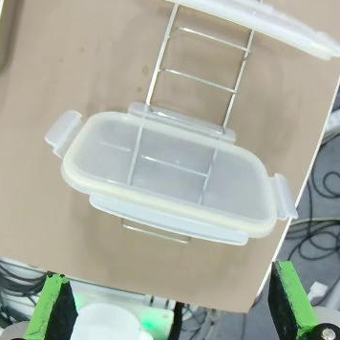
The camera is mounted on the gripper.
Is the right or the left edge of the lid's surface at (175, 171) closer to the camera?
left
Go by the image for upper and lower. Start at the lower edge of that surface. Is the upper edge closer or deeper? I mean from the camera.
deeper
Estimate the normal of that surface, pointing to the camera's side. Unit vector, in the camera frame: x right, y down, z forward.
(0.27, -0.83, -0.48)
